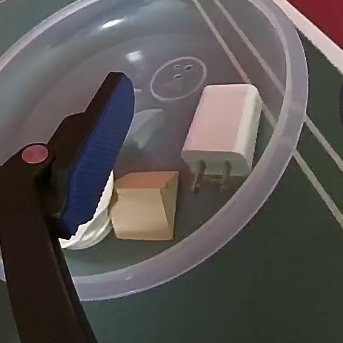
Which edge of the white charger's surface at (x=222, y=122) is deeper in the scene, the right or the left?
Left.

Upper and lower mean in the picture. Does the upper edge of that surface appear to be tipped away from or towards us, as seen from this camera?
Away.

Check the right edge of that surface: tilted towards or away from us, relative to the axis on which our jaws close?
Towards.

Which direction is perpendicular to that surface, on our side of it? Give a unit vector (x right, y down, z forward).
(-0.30, -0.50, -0.82)

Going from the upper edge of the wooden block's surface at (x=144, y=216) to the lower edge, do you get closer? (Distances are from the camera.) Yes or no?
No.

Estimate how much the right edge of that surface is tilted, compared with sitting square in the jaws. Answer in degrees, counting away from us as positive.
-4

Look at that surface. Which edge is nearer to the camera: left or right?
Right.

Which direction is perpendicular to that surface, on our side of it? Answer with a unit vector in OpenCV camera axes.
(-0.23, 0.40, -0.89)

